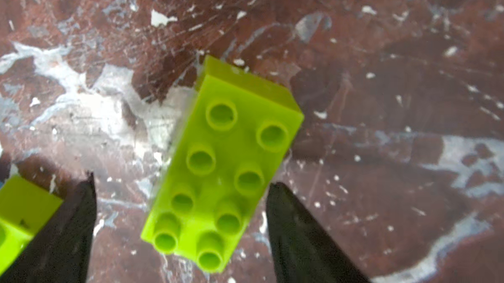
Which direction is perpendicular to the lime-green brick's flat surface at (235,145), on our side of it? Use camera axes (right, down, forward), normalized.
[0.13, 0.50, -0.85]

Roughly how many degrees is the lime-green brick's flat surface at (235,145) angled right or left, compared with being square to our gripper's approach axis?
left by 6°

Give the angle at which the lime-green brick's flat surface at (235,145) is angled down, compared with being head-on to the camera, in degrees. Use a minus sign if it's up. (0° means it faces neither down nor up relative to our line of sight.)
31

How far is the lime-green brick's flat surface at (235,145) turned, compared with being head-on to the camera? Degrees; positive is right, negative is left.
6

